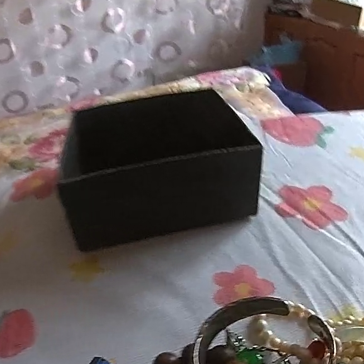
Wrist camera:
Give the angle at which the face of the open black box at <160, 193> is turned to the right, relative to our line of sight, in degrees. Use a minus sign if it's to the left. 10
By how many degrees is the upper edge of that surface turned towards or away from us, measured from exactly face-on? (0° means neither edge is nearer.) 35 degrees towards
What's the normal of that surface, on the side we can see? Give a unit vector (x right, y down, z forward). (0.20, 0.54, -0.82)
